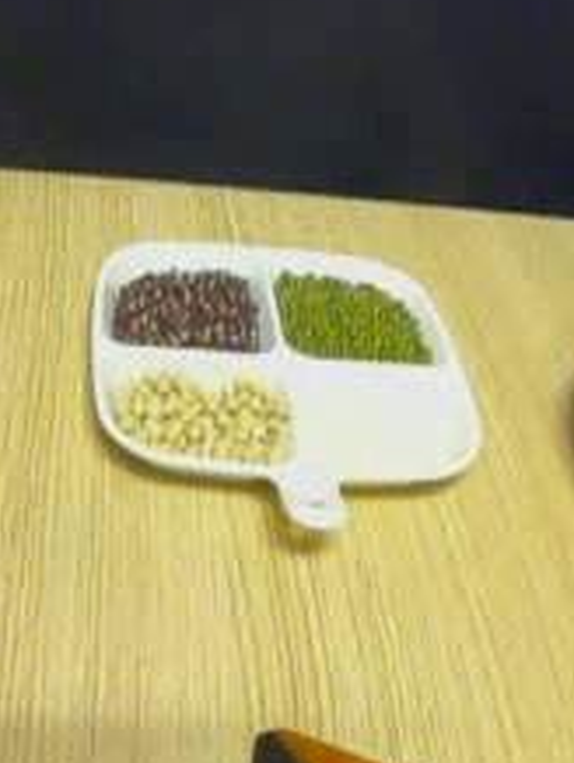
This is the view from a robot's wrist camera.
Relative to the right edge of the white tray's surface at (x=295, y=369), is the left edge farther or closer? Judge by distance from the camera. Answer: Closer.
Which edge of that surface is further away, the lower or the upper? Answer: Upper.
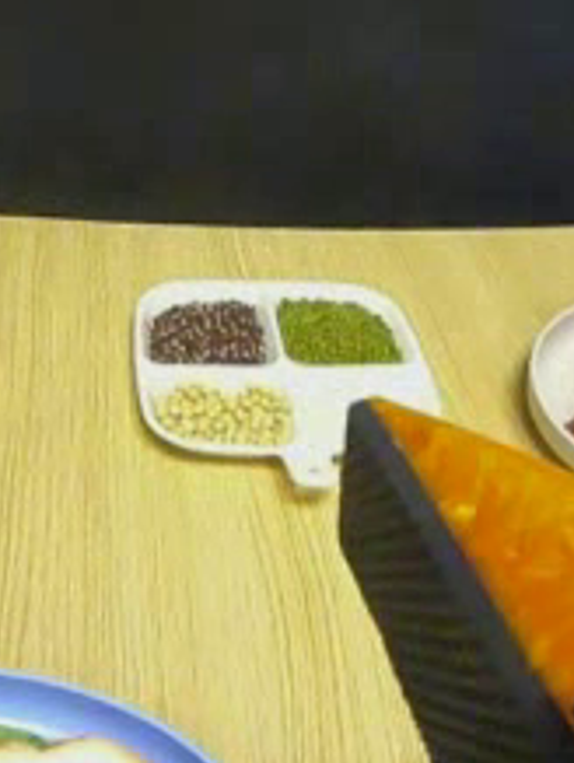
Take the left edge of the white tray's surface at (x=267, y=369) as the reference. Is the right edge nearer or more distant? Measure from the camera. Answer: More distant.
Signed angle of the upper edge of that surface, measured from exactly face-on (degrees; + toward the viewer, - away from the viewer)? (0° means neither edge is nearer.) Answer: -49
